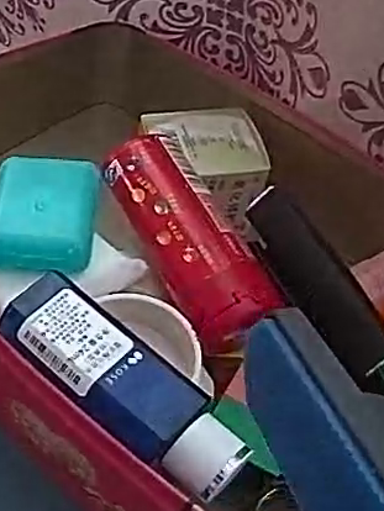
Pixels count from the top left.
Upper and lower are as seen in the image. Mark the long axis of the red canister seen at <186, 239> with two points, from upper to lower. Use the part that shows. <120, 145> and <252, 333>
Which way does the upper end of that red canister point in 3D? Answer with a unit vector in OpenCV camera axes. x=-0.52, y=-0.74, z=0.42
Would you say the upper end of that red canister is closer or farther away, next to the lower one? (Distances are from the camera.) Farther away
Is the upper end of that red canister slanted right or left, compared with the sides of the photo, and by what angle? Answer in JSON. {"direction": "left", "degrees": 35}
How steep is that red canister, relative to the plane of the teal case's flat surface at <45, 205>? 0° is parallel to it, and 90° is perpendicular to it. 3 degrees
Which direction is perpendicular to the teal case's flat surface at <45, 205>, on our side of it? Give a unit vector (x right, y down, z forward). x=0.16, y=-0.62, z=-0.76
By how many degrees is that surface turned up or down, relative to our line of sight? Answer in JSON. {"direction": "up", "degrees": 42}
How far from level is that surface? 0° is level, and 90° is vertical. 4 degrees
